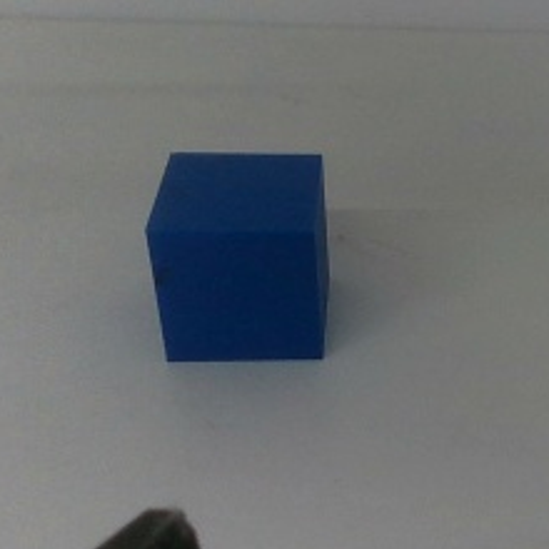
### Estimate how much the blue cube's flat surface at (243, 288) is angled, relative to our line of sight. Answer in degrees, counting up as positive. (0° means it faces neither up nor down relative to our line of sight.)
-38

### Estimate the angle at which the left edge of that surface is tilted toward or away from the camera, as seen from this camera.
6 degrees away from the camera.

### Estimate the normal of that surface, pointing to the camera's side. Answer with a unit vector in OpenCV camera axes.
x=-0.06, y=0.60, z=-0.80

